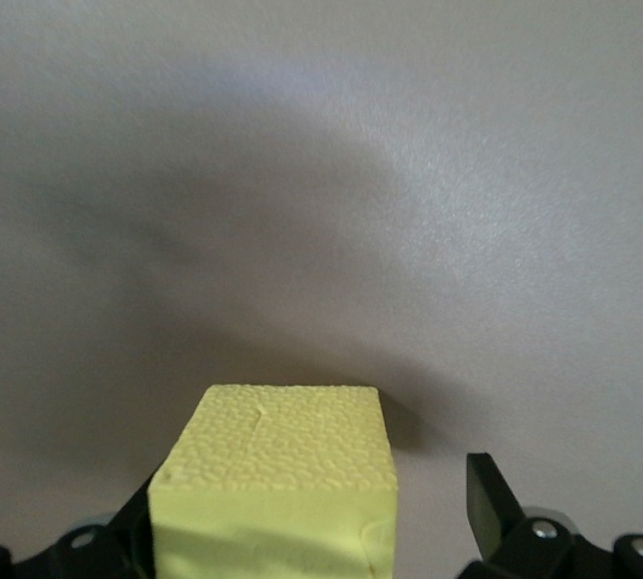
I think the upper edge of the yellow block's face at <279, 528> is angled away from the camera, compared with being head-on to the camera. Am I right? No
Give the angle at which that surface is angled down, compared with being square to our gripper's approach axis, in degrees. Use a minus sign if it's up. 0
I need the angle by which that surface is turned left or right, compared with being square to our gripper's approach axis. Right by 2 degrees
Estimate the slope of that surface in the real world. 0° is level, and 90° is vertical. 6 degrees
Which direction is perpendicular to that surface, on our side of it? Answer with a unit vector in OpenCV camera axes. (-0.03, 0.12, -0.99)
